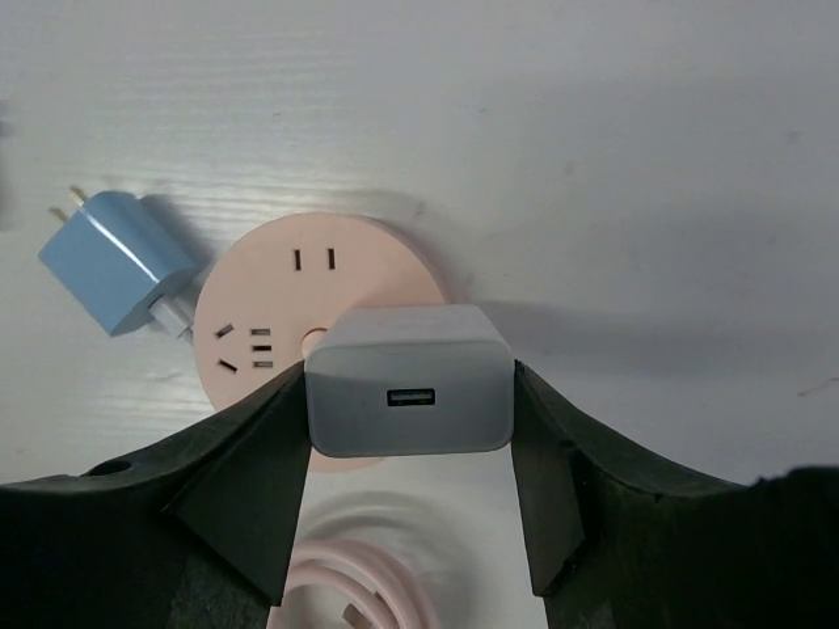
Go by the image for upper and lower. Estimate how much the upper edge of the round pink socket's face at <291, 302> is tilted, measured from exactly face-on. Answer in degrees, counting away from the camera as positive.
-8
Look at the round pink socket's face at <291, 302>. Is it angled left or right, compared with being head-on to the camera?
left
